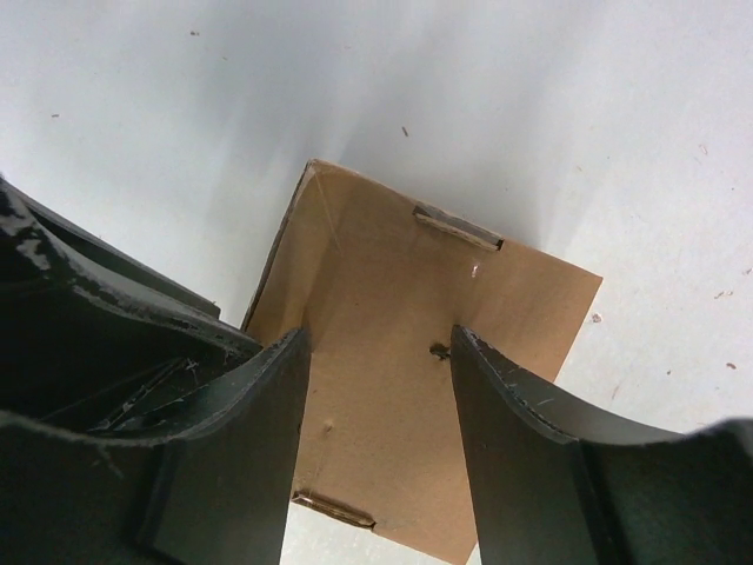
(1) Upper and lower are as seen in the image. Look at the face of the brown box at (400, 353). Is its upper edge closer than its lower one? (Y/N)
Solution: Y
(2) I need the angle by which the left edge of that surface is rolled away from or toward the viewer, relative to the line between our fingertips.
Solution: Away by 2°.
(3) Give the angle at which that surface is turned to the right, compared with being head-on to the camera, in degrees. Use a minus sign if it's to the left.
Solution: 0
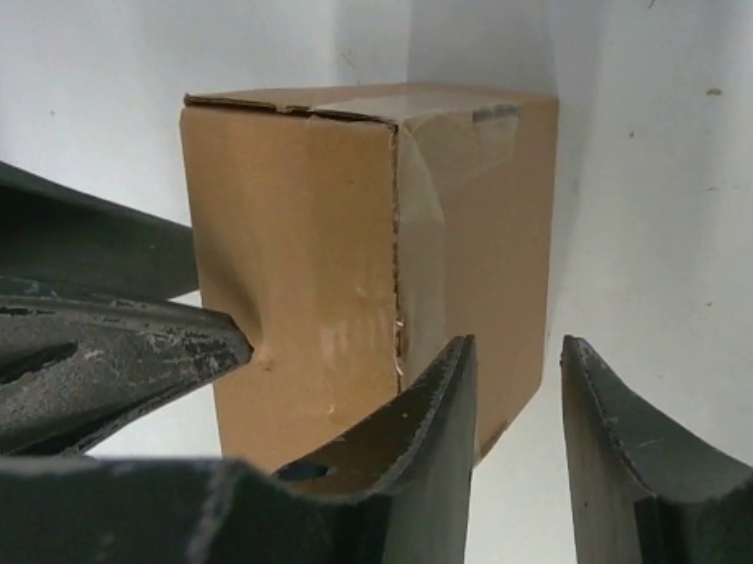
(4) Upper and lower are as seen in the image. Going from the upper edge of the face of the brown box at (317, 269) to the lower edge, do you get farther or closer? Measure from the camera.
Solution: Farther.
